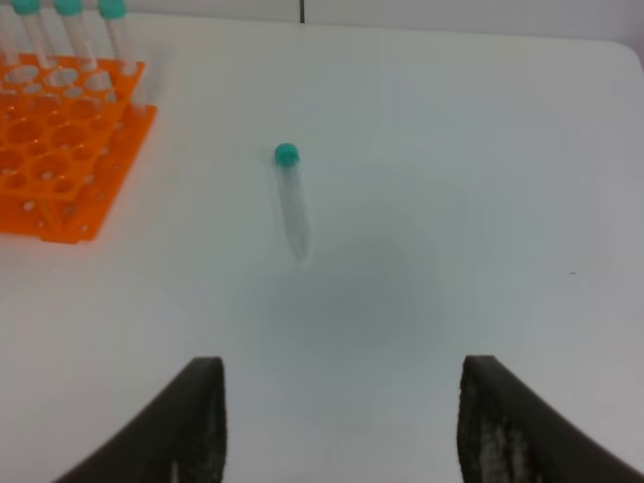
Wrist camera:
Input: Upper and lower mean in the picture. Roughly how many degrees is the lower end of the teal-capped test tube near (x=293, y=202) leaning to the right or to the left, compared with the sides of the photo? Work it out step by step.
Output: Ends: lower (x=301, y=259); upper (x=284, y=144)
Result: to the right by 8°
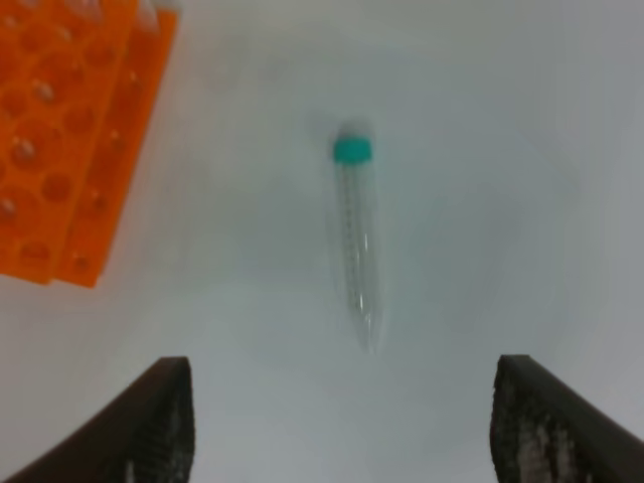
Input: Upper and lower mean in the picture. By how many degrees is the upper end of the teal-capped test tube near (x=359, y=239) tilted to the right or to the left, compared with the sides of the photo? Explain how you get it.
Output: Ends: upper (x=350, y=127); lower (x=367, y=351)
Result: to the left by 4°
